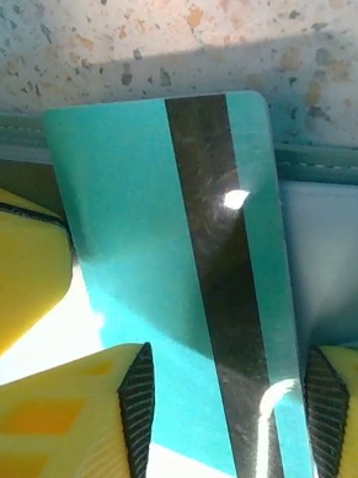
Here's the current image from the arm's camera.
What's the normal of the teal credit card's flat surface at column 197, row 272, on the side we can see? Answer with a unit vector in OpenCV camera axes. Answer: (-0.57, 0.40, -0.72)
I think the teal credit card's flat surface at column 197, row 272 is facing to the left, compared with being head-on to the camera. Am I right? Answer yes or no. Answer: Yes.
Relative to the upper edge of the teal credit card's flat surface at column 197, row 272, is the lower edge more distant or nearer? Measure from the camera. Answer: More distant.
